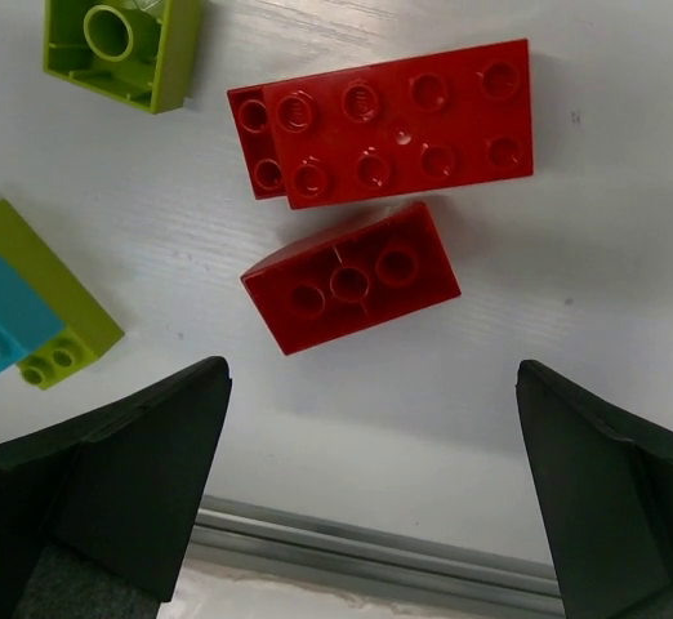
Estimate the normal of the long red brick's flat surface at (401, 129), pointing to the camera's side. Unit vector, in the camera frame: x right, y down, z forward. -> [-0.16, 0.42, -0.90]
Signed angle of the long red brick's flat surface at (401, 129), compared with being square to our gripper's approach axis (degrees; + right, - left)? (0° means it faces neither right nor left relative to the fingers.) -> -3
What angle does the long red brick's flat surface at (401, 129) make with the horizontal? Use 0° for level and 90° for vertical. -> 2°
